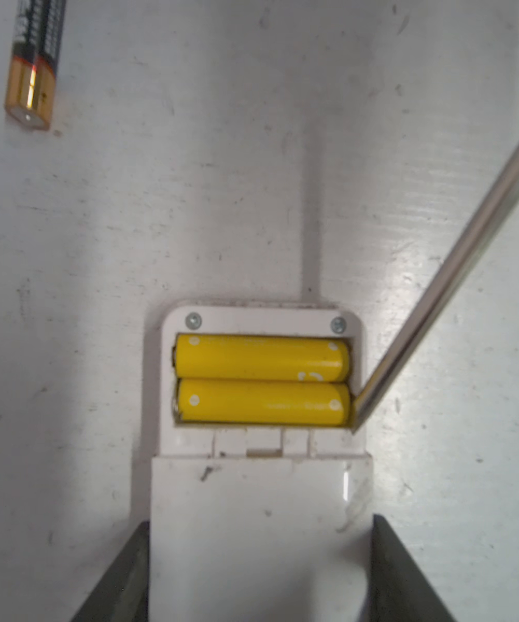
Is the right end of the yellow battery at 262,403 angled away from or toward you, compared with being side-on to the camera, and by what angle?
4° away from me
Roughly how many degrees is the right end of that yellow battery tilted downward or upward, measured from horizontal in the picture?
3° downward
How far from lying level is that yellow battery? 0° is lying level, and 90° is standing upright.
3°
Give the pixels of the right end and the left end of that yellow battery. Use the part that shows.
350,408 and 176,399
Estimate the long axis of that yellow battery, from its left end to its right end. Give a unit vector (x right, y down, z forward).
[1.00, 0.04, 0.05]
